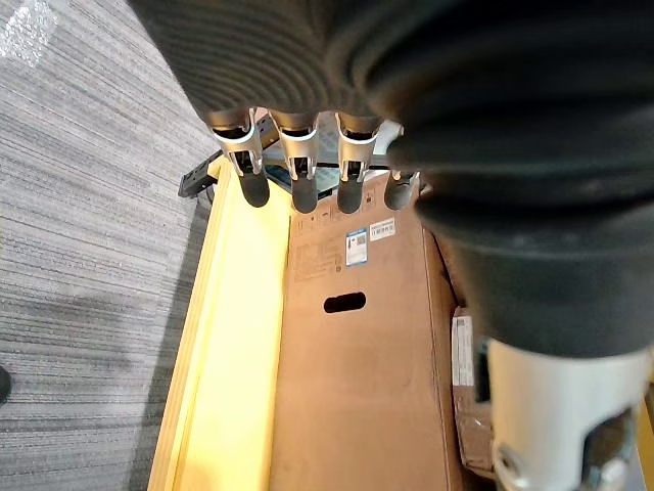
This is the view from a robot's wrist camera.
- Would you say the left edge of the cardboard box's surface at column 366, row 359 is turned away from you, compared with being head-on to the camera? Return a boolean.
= True
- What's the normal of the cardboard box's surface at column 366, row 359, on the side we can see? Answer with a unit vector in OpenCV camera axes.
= x=-0.62, y=-0.35, z=-0.70
